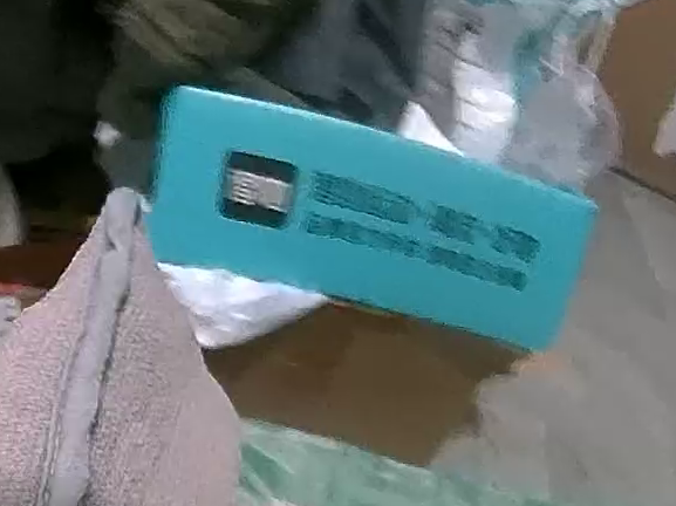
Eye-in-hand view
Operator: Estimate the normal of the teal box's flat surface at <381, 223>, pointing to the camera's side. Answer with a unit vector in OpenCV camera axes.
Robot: (0.14, 0.35, -0.93)
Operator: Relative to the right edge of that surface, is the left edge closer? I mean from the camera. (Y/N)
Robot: Y
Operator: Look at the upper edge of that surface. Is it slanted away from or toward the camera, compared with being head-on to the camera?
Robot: toward the camera
